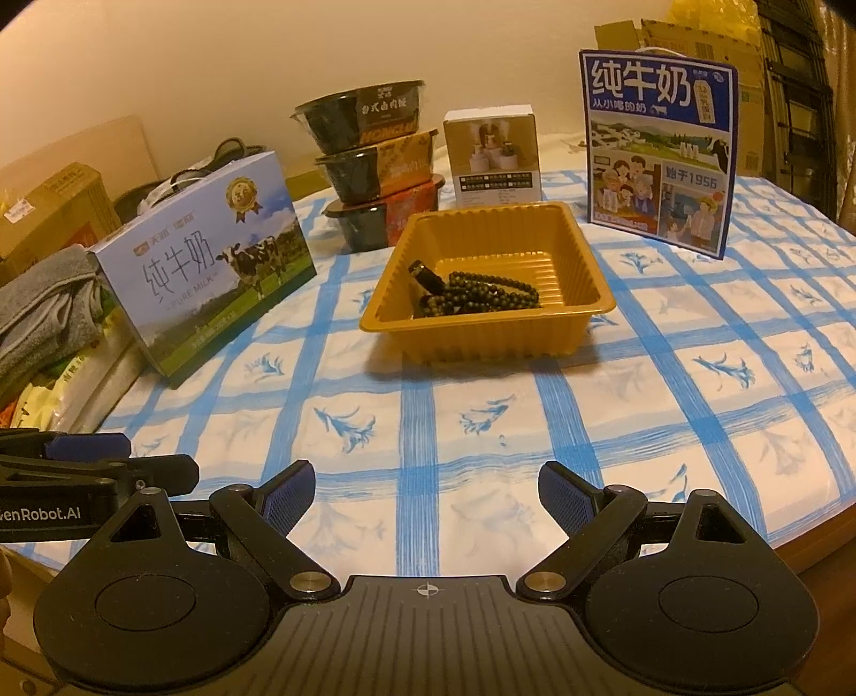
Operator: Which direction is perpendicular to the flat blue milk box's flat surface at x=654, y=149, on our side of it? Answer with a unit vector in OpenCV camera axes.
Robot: (-0.68, 0.53, -0.51)
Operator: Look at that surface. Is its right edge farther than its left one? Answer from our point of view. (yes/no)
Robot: No.
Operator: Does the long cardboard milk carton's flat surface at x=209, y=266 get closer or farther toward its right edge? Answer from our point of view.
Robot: Farther.
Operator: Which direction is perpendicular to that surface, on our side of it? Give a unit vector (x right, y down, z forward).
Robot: (0.81, 0.22, -0.55)
